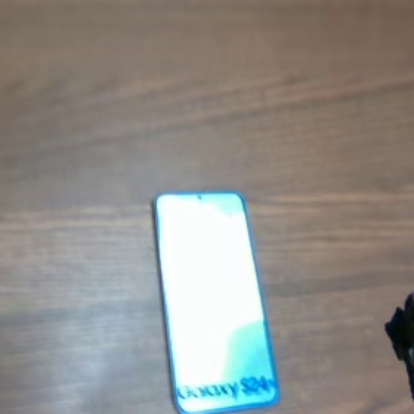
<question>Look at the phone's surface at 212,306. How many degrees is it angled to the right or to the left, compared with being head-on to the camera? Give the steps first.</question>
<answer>Normal (right, down, forward): (0.31, -0.31, -0.90)
Result: right by 19 degrees</answer>
